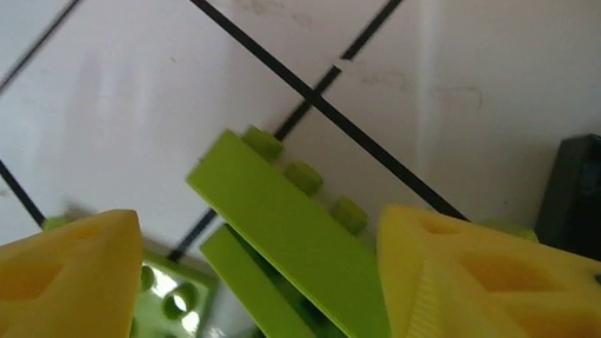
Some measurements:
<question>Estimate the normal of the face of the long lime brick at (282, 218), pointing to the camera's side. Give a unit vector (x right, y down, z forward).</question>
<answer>(-0.03, -0.19, -0.98)</answer>
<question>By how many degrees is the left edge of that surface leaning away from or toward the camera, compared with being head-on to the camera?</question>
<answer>Away by 4 degrees.</answer>
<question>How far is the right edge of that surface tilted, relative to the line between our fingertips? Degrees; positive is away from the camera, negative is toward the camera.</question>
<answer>-7</answer>
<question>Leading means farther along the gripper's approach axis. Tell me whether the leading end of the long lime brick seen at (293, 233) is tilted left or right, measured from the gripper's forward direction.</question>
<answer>Left.</answer>
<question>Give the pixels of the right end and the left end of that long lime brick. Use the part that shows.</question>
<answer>(392, 330) and (208, 149)</answer>
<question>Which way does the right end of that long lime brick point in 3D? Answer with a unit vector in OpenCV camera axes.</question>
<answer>(0.74, 0.66, -0.13)</answer>
